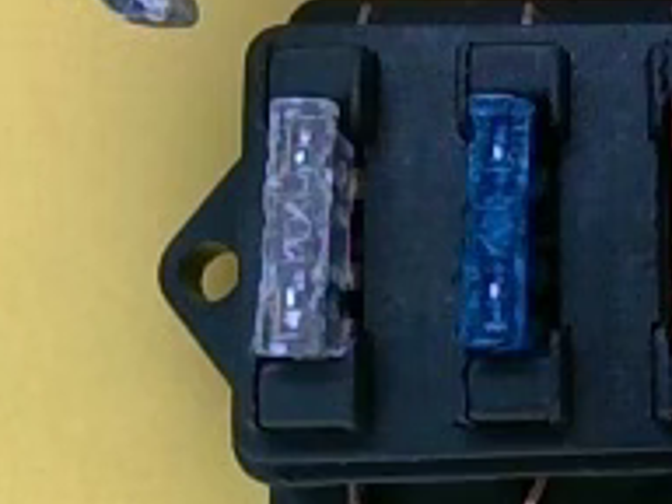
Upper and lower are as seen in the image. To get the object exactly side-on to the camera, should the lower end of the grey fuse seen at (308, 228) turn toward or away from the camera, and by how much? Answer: turn it away from the camera by 10 degrees
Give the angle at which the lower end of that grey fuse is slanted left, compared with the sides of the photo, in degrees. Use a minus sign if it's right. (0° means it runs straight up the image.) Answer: 1
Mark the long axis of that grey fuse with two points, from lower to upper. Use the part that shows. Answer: (306, 359) and (310, 99)
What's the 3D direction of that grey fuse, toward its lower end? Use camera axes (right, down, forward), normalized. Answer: [0.00, 0.99, -0.15]
